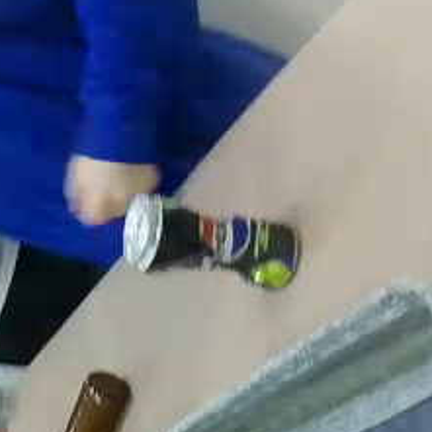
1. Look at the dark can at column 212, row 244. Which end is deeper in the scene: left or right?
Right.
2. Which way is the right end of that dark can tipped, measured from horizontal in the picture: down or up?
Down.
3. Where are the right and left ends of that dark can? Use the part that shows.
column 299, row 260 and column 124, row 229
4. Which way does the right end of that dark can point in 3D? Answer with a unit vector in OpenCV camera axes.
(0.89, 0.17, 0.43)
